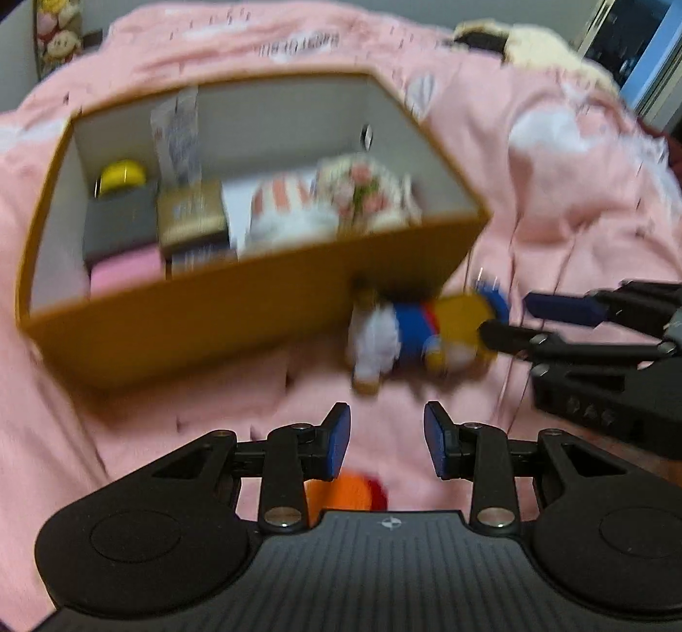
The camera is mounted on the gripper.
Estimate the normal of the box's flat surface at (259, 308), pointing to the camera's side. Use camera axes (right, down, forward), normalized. (0.36, 0.83, -0.42)
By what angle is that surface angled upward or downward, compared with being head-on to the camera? Down by 58°
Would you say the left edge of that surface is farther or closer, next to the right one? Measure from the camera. Closer
